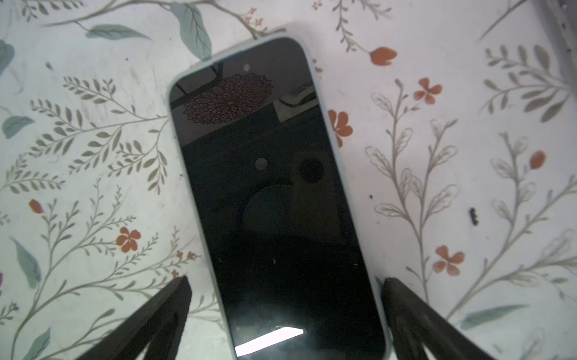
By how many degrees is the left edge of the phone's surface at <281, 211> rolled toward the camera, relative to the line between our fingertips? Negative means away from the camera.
-7
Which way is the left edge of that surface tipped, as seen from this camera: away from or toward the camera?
Away from the camera
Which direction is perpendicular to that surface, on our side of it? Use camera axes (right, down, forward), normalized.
(-0.11, 0.02, -0.99)
